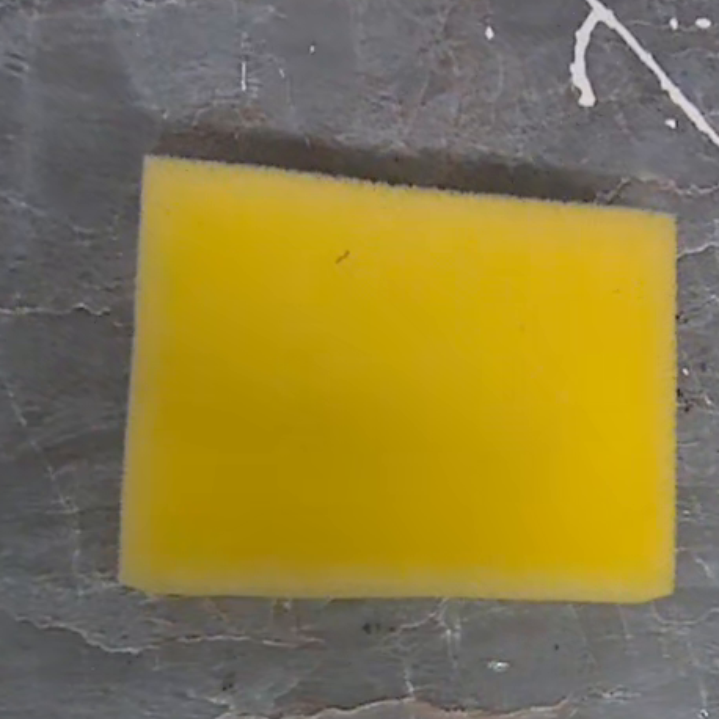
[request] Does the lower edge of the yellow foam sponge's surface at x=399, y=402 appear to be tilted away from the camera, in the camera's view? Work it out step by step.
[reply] Normal (right, down, forward): (0.04, -0.24, -0.97)
Result: No.
